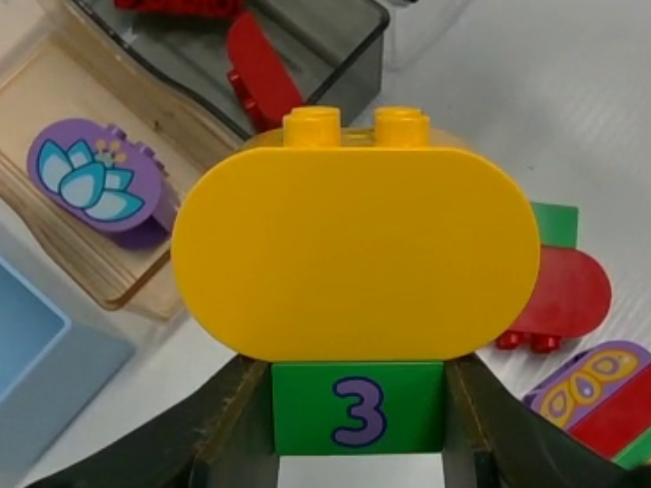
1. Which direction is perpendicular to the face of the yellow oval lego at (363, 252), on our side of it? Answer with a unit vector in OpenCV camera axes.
[-0.07, 0.25, -0.97]
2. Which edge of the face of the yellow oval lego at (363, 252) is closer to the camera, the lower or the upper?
upper
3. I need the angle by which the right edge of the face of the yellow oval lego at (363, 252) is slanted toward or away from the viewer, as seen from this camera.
1° toward
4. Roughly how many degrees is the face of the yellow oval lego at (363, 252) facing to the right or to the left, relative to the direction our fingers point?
2° right
